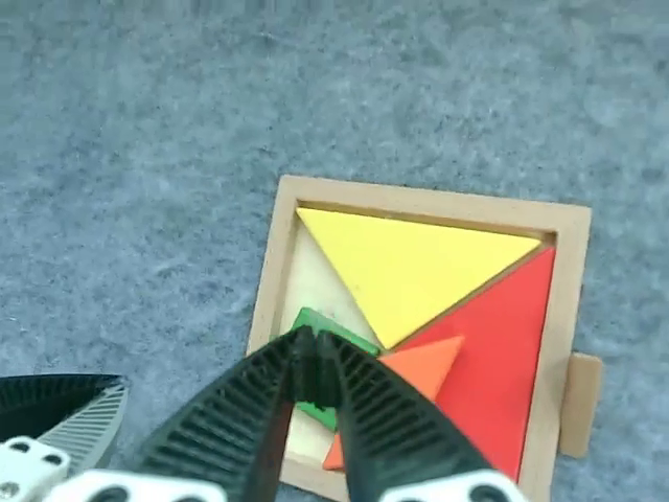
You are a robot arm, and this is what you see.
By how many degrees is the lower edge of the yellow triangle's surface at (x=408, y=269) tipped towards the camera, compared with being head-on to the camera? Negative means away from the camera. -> 5
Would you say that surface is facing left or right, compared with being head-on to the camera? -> left
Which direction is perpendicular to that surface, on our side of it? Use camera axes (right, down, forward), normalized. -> [-0.34, -0.13, -0.93]
